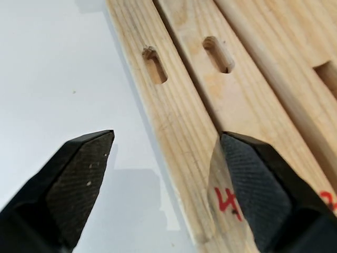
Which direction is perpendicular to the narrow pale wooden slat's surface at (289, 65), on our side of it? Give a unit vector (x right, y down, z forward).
(-0.09, -0.26, -0.96)
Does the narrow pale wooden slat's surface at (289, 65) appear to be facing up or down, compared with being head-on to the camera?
up
